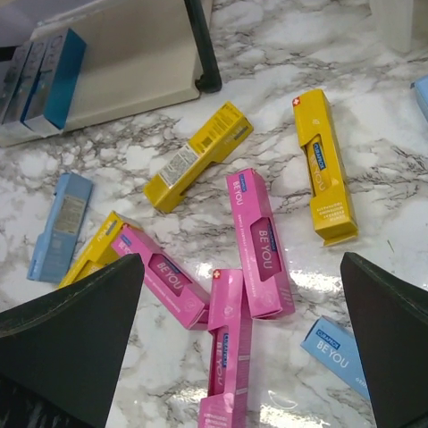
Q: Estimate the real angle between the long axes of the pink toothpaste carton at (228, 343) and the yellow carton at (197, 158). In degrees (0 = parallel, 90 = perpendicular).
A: 50°
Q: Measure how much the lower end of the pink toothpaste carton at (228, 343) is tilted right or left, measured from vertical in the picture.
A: 1° left
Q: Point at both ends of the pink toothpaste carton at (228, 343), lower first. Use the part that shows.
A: (226, 427) and (230, 269)
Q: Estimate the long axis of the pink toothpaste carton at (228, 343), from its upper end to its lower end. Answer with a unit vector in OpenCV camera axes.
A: (-0.04, 0.97, -0.23)
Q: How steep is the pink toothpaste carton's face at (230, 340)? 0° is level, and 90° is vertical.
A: 2°
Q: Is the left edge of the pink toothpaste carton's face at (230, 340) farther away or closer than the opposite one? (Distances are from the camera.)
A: farther away
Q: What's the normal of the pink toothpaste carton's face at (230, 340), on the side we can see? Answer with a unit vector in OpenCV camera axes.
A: (-0.49, -0.30, -0.82)
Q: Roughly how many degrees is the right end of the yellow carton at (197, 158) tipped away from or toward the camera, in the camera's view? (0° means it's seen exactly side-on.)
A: 5° toward the camera
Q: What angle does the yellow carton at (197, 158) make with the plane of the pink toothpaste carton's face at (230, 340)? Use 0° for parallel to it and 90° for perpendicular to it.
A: 1°
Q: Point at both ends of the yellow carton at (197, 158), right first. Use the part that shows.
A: (243, 114) and (150, 202)
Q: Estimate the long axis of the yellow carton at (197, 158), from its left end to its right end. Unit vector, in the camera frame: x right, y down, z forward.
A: (0.72, -0.67, -0.16)
